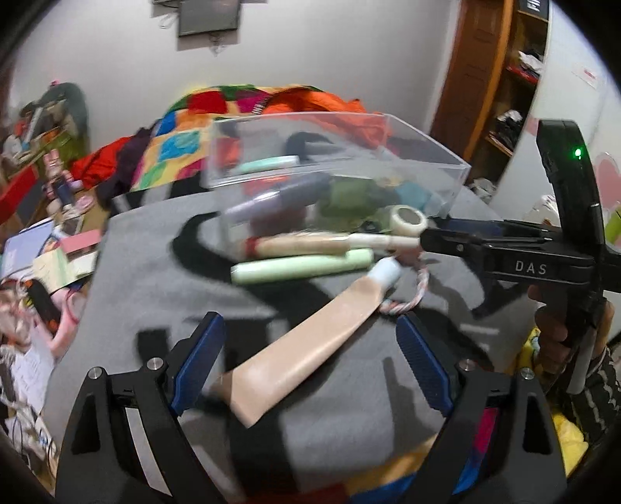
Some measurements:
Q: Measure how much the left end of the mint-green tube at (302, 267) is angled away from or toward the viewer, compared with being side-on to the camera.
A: Toward by 8°.
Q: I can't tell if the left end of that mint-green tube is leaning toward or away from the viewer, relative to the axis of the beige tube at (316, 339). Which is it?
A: Away.
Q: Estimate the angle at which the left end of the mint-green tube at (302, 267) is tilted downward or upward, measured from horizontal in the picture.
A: Down by 7°.
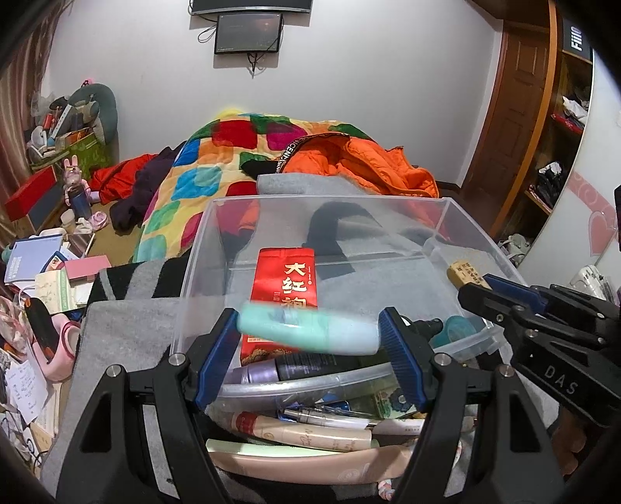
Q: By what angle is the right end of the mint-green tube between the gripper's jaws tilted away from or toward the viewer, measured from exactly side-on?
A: Away by 4°.
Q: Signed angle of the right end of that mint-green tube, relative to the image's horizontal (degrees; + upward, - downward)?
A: -10
